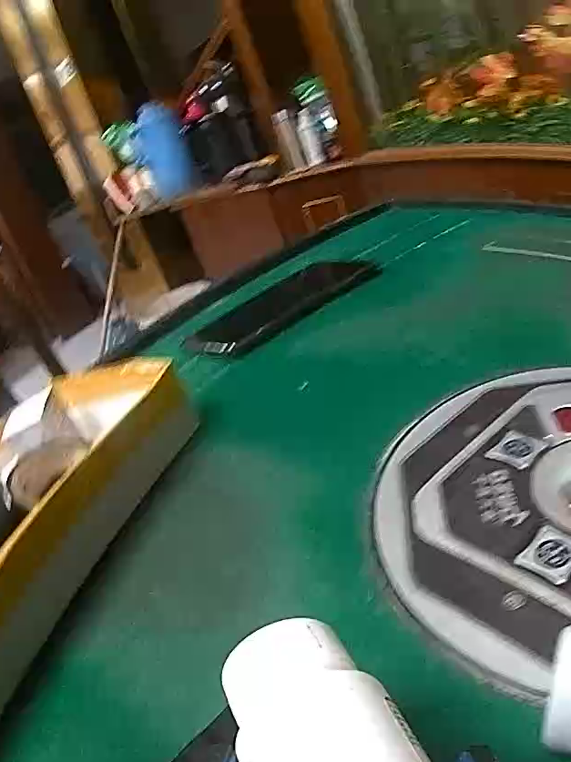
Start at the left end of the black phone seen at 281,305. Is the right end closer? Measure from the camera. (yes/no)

no

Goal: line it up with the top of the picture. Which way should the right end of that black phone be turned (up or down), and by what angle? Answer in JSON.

{"turn": "down", "degrees": 29}

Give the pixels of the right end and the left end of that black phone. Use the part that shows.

373,259 and 193,357

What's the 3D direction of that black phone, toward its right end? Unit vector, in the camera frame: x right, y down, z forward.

[0.75, -0.50, 0.42]

